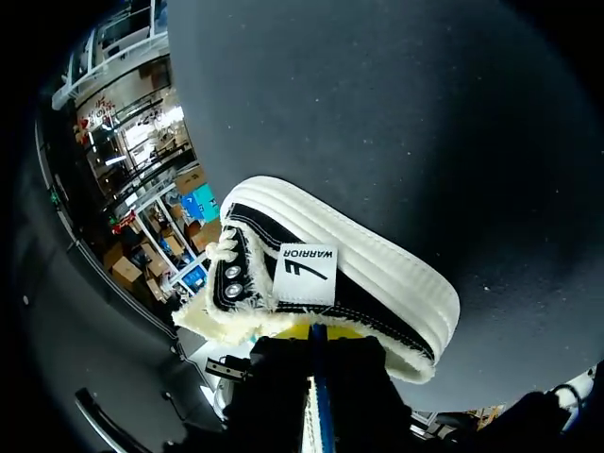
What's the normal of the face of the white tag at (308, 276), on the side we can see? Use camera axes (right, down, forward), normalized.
x=-0.17, y=-0.60, z=-0.78
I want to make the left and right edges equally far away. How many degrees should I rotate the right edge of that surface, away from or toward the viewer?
turn it 9 deg away from the viewer
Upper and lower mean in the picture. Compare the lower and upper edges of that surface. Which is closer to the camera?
lower
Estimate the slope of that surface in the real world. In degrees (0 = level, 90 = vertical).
81 deg
